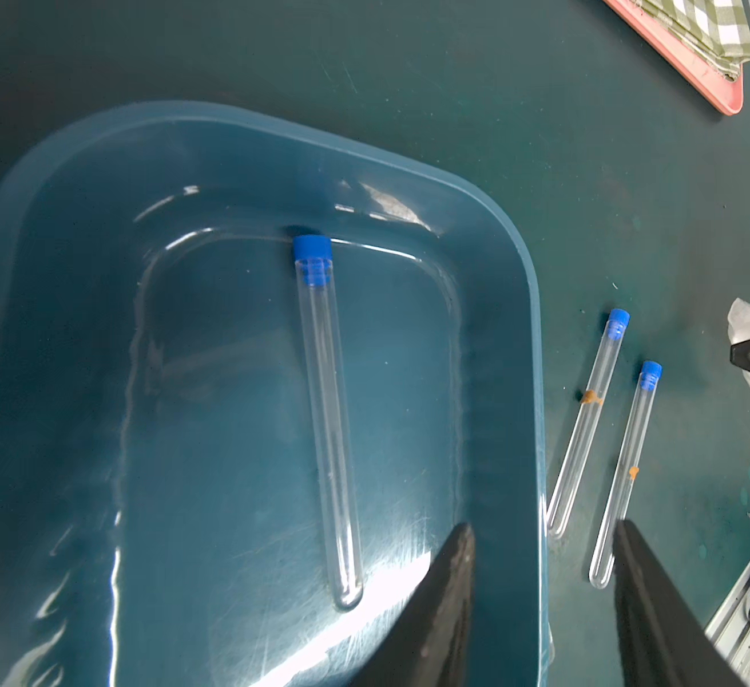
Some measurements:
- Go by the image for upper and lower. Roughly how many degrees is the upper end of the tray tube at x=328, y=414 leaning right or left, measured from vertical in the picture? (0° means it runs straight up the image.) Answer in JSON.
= {"direction": "left", "degrees": 6}
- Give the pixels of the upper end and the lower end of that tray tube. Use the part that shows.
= x=310, y=234 and x=349, y=609
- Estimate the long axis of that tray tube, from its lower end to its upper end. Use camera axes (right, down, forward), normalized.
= [-0.11, -0.99, 0.04]
